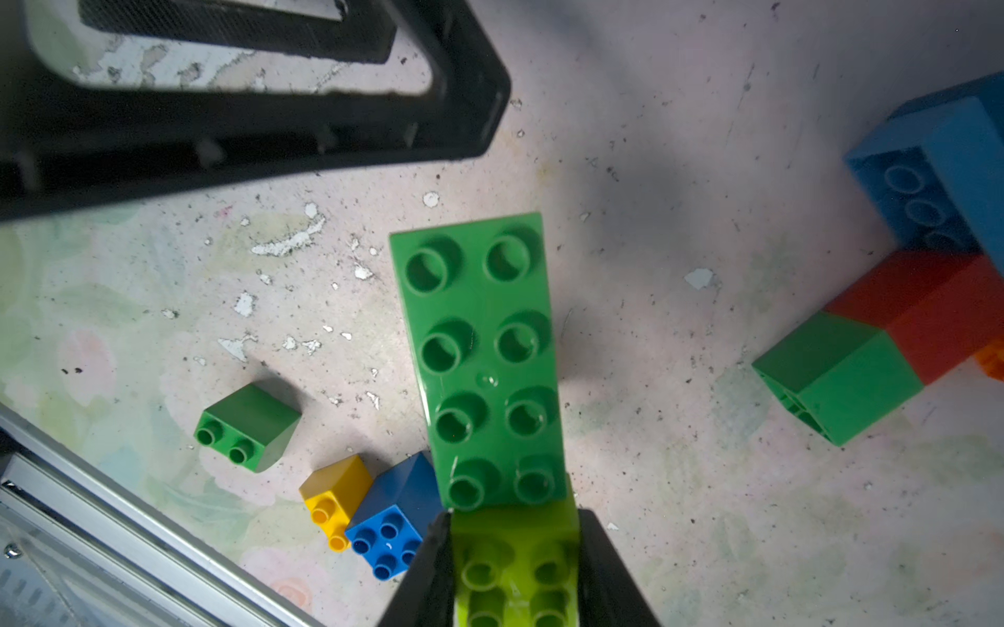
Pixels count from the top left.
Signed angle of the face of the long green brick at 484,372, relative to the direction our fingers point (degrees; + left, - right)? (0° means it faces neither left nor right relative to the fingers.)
-1
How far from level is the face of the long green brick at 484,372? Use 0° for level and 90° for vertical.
4 degrees
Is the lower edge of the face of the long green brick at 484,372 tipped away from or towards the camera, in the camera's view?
away
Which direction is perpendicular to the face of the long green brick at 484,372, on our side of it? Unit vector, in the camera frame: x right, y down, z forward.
(0.00, 0.26, -0.97)
